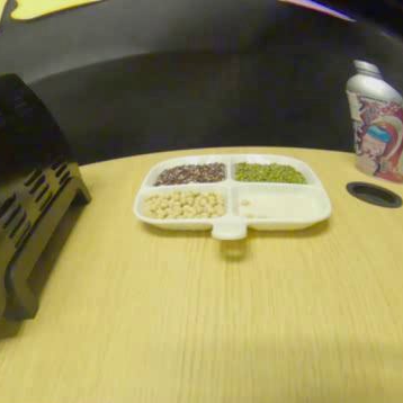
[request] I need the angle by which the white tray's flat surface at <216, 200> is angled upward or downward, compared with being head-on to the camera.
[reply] up by 63 degrees
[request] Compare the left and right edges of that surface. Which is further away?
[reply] left
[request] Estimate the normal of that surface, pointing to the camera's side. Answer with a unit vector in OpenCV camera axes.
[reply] x=-0.14, y=-0.88, z=-0.45
